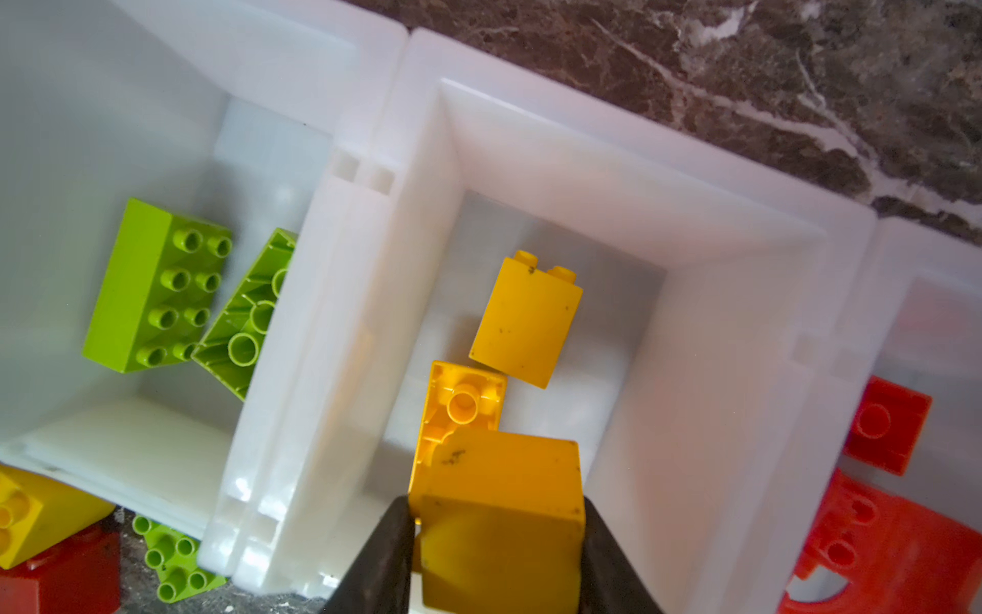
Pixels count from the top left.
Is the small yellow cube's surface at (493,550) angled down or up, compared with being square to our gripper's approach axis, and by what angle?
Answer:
Up by 15°
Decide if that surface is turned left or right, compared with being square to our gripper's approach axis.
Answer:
Left
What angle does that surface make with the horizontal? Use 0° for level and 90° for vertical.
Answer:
13°
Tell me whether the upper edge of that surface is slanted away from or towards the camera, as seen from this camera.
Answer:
Towards
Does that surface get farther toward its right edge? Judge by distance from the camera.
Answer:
No
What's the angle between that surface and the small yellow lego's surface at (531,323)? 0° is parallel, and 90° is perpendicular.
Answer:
12°
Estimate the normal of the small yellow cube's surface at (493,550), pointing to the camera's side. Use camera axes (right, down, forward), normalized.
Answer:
[-0.15, 0.18, -0.97]
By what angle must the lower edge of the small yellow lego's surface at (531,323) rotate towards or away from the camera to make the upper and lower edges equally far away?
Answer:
Turn it towards the camera by 3°
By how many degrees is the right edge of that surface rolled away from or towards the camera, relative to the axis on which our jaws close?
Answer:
Towards by 3°
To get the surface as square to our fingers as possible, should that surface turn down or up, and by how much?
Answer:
Turn it down by 24°
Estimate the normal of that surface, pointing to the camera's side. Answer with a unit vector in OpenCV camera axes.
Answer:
[-0.03, 0.01, -1.00]
